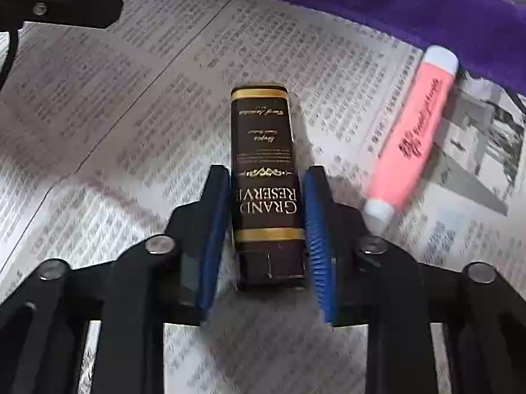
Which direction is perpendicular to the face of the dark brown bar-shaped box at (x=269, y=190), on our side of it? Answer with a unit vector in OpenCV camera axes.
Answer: (0.04, -0.37, -0.93)
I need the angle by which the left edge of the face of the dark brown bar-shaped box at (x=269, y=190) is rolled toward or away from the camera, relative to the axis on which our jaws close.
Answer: Toward the camera by 2°.
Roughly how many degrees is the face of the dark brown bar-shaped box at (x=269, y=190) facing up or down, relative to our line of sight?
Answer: Up by 23°.
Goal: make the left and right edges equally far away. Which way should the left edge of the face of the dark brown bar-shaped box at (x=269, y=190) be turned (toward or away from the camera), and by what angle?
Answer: Turn it away from the camera by 3°.
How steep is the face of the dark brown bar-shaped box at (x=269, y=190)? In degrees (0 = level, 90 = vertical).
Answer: 6°.
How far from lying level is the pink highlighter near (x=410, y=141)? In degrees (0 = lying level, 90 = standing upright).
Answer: 5°.
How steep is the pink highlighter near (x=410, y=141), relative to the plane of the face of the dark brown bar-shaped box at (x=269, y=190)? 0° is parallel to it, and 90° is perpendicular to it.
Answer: 10°.
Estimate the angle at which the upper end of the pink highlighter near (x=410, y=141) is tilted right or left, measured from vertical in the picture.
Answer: Right by 22°.
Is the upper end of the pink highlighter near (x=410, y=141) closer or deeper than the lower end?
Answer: Deeper.
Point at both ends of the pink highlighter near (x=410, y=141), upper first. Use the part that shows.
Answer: (x=444, y=48) and (x=369, y=232)
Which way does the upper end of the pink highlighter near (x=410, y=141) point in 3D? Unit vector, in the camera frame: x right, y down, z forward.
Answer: (0.52, -0.84, 0.16)
